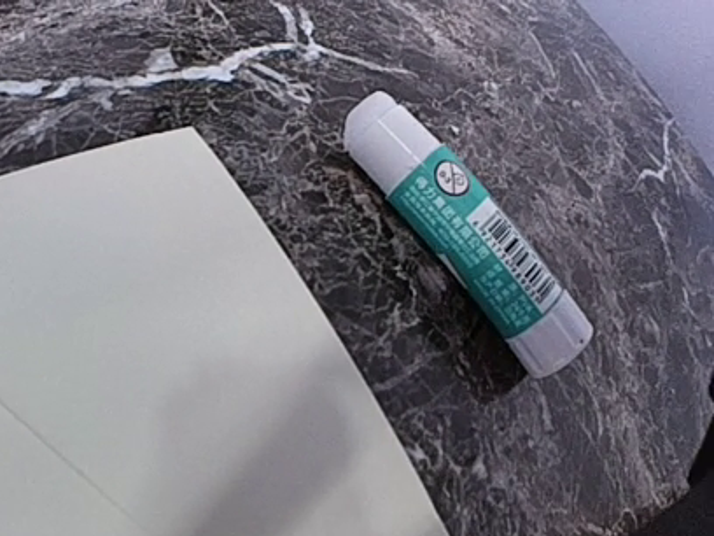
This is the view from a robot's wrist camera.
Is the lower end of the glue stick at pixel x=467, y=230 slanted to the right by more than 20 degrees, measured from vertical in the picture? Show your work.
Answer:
Ends: lower x=567, y=364; upper x=354, y=107
Result: Yep
